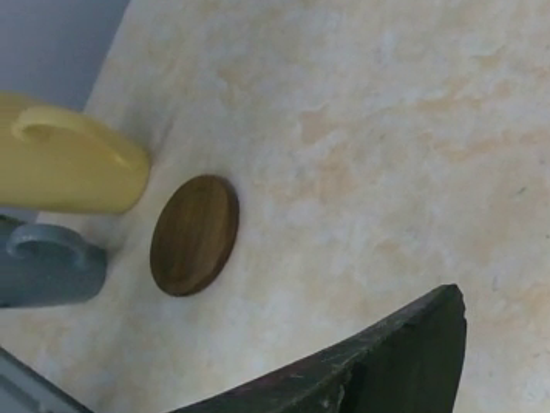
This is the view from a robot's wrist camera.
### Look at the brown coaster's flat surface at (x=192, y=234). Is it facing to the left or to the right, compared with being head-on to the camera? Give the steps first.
Normal (right, down, forward): (-0.79, -0.23, -0.56)
Result: to the left

